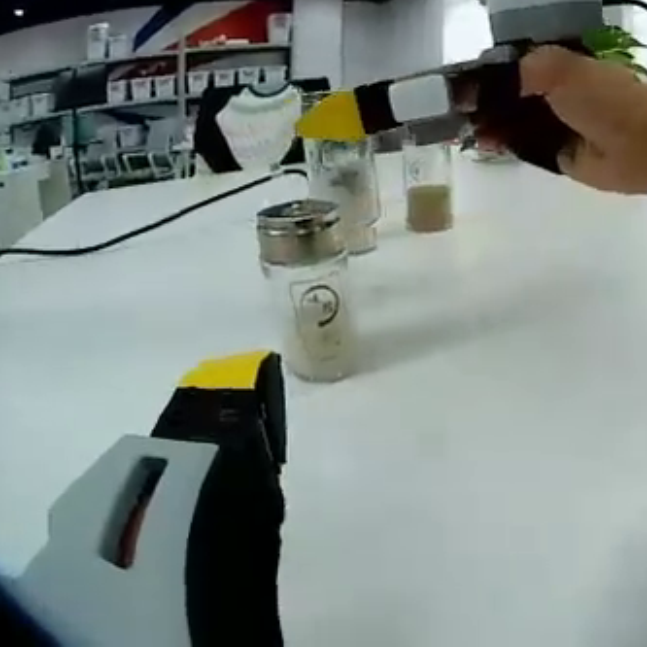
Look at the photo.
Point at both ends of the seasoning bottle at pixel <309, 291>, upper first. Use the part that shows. <296, 200> and <328, 381>
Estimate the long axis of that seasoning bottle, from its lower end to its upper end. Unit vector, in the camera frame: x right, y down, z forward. x=-0.15, y=-0.90, z=-0.40
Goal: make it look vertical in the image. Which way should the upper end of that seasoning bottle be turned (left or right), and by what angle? Turn it 10° right
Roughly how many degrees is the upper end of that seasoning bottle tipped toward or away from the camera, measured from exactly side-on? 20° toward the camera
